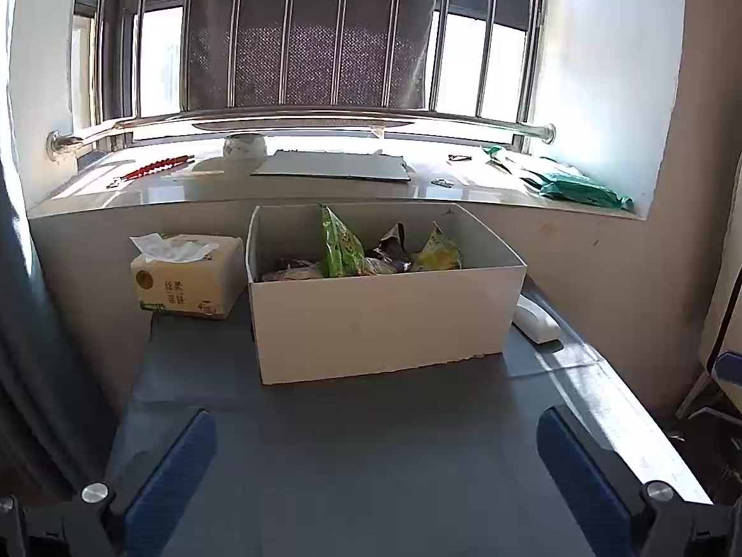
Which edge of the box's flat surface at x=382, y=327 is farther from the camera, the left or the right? the right edge
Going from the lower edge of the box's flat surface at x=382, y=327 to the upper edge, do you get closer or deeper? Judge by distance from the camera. closer
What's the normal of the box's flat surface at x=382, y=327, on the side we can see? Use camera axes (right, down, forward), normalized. [0.26, 0.49, -0.84]
